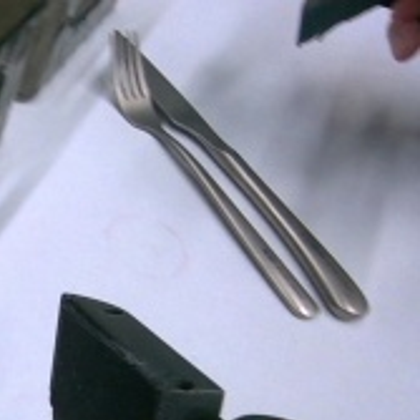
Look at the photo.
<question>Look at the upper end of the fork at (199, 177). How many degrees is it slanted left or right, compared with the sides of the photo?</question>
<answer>left by 39°</answer>
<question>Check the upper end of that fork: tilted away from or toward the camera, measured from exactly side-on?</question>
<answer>away</answer>
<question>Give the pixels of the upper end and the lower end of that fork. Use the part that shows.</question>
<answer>(95, 49) and (311, 316)</answer>
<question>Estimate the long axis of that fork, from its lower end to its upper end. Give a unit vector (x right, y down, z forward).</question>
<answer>(-0.53, -0.75, 0.41)</answer>
